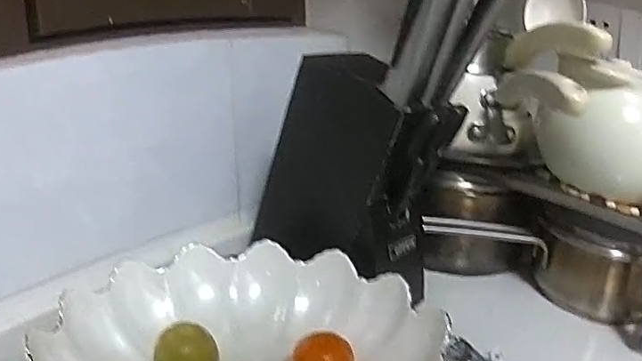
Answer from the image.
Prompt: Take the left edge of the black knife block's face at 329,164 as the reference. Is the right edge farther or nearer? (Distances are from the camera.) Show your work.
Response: Normal (right, down, forward): x=-0.65, y=0.18, z=-0.74
Result: nearer

